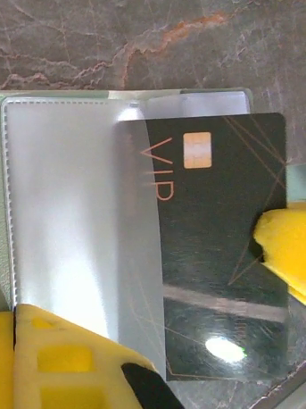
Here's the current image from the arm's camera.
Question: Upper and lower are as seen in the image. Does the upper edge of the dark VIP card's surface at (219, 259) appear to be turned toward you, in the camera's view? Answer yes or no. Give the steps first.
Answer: Normal (right, down, forward): x=0.24, y=0.10, z=-0.97
Result: Yes.

